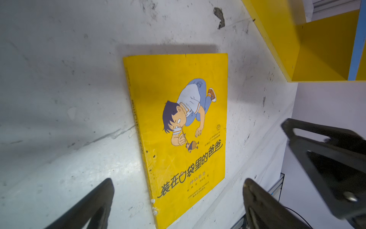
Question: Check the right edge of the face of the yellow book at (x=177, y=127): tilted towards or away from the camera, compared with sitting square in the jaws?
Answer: Away

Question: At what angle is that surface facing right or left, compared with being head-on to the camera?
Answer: Right by 34 degrees

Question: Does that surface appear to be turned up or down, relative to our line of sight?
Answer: Down

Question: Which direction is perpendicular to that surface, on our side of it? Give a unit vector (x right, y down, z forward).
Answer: x=0.58, y=0.18, z=-0.79

